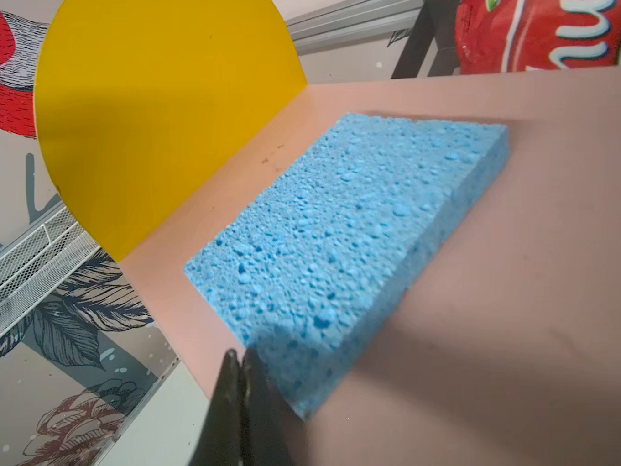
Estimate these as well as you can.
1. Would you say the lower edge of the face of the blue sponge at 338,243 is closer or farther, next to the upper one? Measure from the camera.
closer
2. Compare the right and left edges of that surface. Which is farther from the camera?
left
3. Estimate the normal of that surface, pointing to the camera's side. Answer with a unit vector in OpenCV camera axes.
(-0.29, -0.61, -0.74)
